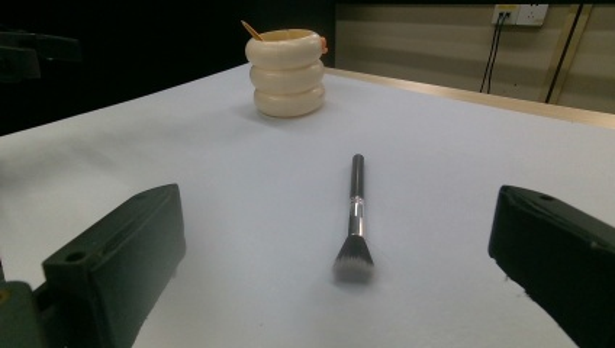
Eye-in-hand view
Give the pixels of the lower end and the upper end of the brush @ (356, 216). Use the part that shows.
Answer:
(354, 281) and (358, 154)
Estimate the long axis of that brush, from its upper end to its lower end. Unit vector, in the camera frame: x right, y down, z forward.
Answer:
(-0.15, 0.50, -0.85)
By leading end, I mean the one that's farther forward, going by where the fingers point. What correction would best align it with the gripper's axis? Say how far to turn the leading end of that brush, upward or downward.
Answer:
turn it 13 deg downward
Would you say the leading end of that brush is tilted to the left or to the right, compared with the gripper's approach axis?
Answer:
to the right
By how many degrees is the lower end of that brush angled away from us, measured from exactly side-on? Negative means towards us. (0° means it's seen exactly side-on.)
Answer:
-55
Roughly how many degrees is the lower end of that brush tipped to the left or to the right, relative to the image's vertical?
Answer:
2 deg to the left
